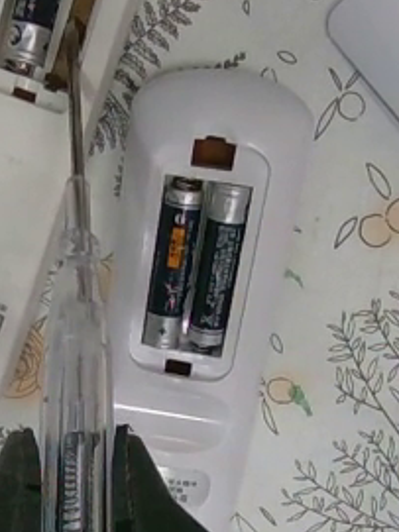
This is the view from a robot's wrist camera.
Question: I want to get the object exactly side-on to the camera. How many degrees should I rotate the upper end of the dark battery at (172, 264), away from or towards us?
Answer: turn it 15° away from us

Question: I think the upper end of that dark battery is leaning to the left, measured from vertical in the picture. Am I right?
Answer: no

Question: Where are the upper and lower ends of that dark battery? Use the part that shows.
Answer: (186, 178) and (158, 348)

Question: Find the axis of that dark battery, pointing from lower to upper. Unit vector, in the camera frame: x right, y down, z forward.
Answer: [0.16, -0.95, -0.26]

